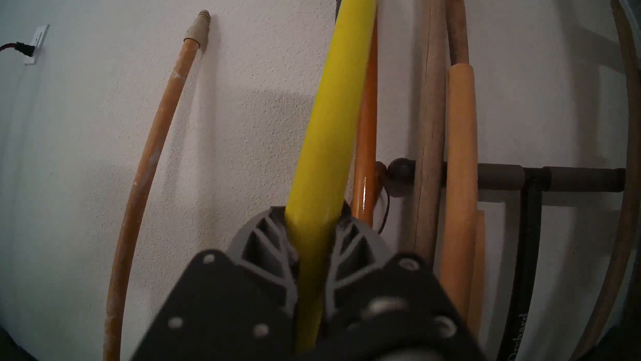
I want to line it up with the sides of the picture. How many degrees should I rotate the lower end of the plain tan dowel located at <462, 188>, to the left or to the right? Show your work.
Ends: lower <451, 318>; upper <459, 63>
Result: Turn it 2° to the right.
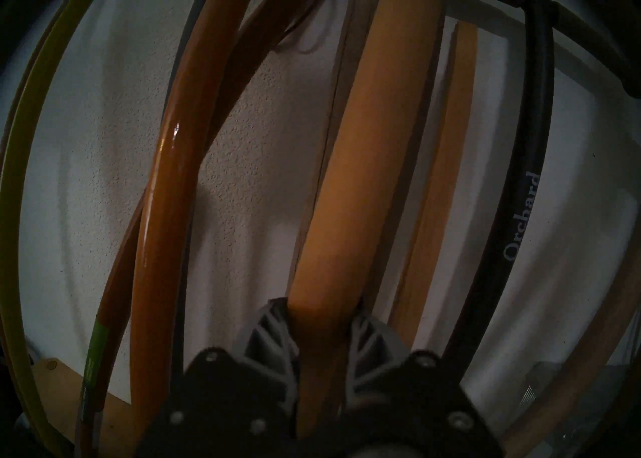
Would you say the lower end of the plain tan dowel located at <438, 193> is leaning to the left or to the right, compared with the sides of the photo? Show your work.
Ends: lower <395, 342>; upper <466, 21>
Result: To the left.
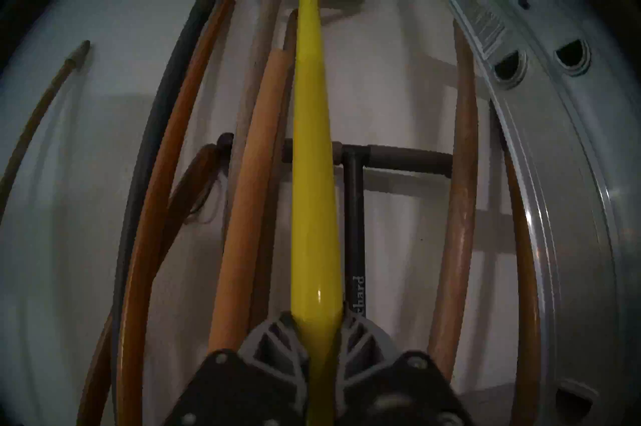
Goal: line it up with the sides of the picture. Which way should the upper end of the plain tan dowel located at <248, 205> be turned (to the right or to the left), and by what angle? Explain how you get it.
Ends: upper <282, 49>; lower <223, 353>
Result: Turn it 11° to the left.
